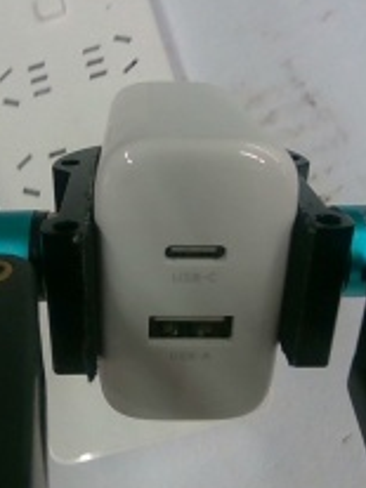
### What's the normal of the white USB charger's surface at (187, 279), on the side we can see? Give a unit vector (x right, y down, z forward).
x=0.07, y=0.39, z=-0.92

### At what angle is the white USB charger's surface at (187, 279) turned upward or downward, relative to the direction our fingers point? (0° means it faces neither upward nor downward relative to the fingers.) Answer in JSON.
{"direction": "down", "degrees": 2}

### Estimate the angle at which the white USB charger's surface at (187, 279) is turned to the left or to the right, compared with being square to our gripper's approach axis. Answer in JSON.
{"direction": "left", "degrees": 1}

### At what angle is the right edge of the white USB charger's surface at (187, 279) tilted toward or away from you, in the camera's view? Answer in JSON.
{"direction": "away", "degrees": 5}

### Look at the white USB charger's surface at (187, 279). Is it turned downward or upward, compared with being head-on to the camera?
down

